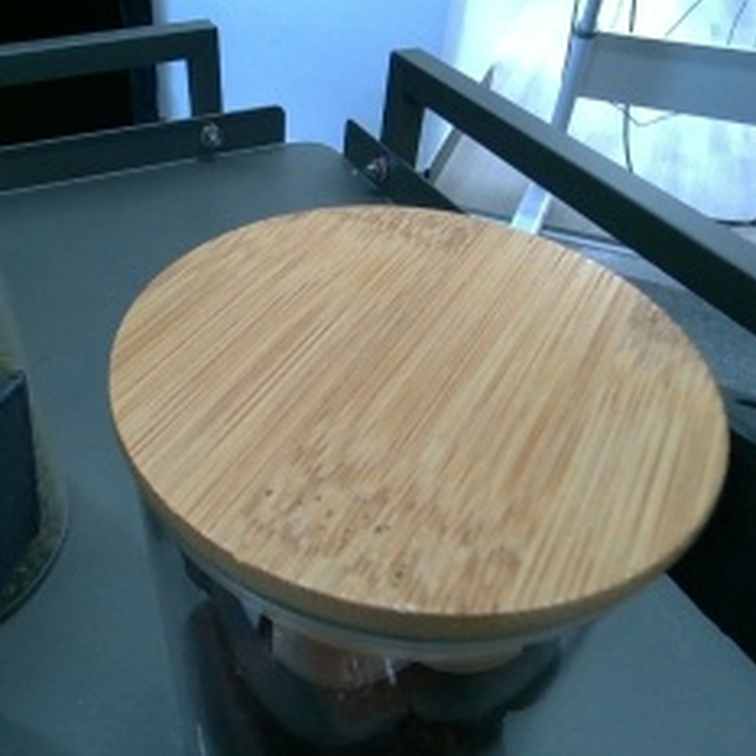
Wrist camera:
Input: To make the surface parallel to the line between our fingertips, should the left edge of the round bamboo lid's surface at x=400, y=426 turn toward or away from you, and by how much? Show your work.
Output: Normal (right, down, forward): [0.12, -0.74, -0.66]
Line between the fingertips: [0.99, 0.00, 0.16]
Result: Turn it 1° away from me
